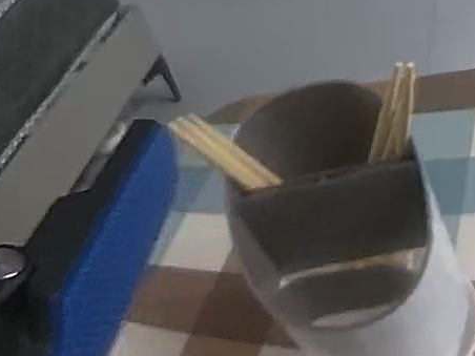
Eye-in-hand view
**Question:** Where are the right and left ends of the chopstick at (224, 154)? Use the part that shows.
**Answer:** (274, 190) and (174, 116)

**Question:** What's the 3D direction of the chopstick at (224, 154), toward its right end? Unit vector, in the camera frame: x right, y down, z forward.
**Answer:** x=0.73, y=0.52, z=0.44

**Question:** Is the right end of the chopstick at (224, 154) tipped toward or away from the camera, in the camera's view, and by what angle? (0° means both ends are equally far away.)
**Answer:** Away by 24 degrees

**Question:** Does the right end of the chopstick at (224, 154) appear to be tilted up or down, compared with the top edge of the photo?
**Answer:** Down

